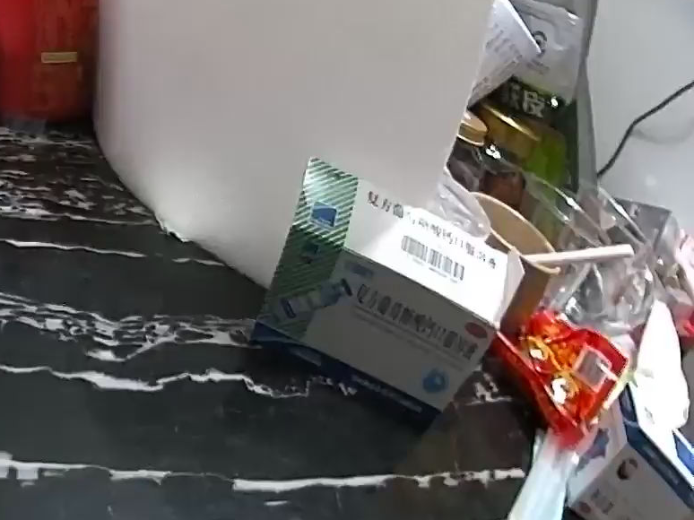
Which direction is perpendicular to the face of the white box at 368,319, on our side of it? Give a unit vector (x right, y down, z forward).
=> [-0.06, 0.50, -0.86]
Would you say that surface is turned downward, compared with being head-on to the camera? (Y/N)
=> Y
